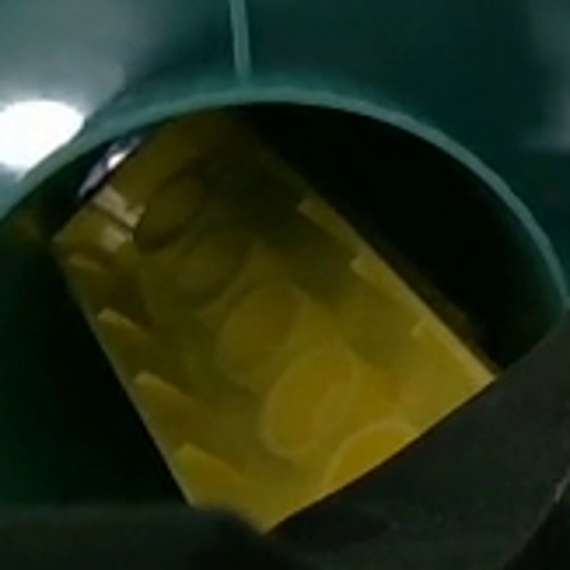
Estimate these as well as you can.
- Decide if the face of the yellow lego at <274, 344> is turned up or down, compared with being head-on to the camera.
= up
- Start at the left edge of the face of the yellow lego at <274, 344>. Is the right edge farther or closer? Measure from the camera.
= closer
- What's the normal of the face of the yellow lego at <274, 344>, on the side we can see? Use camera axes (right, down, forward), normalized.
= (-0.58, -0.48, -0.66)
